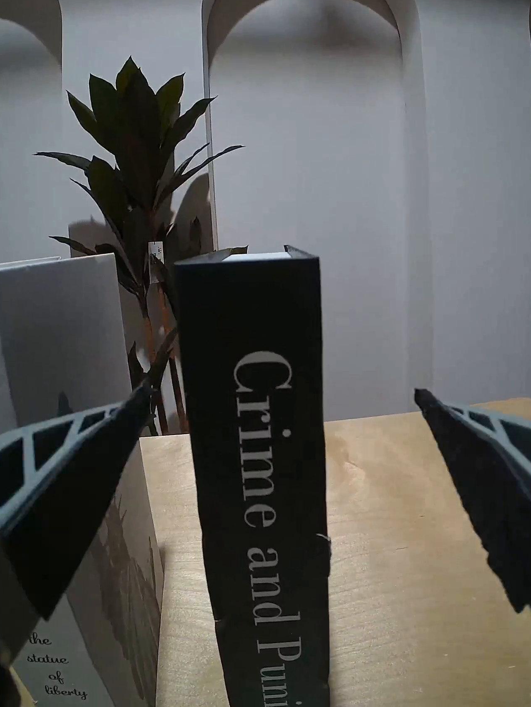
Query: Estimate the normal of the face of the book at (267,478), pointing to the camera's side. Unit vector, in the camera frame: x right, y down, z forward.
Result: x=-0.04, y=0.28, z=-0.96
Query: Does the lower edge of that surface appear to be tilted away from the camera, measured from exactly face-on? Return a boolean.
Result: true
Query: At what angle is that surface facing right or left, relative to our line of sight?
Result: left by 2 degrees
